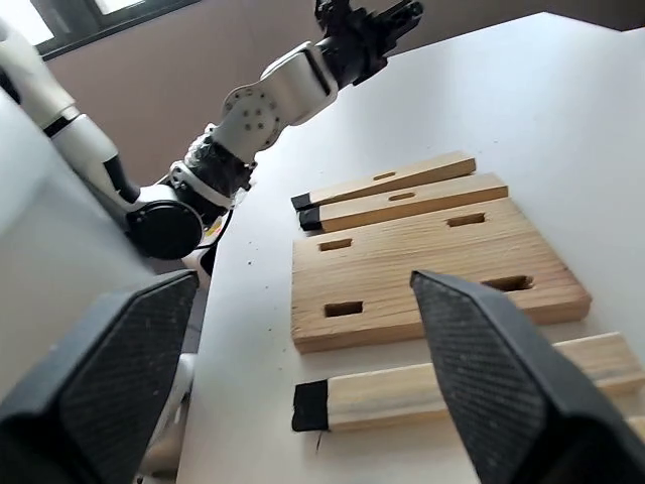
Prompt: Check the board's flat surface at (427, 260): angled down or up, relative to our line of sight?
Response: up

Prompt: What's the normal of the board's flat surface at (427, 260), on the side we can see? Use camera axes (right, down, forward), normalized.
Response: x=-0.24, y=-0.70, z=-0.67

